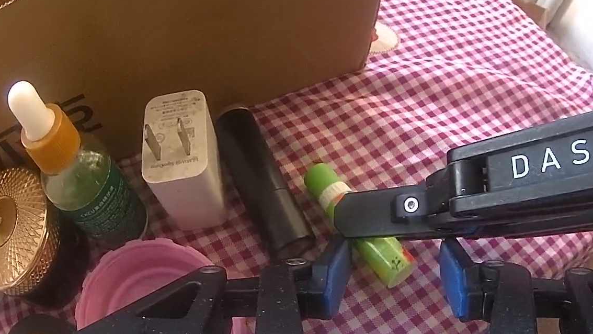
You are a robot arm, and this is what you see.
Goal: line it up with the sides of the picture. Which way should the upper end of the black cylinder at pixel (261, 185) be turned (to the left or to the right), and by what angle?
Turn it 26° to the right
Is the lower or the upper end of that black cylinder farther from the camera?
The upper end
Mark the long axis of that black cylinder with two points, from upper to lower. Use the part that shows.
(227, 111) and (298, 257)
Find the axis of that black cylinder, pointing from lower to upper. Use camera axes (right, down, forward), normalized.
(-0.43, -0.79, 0.43)
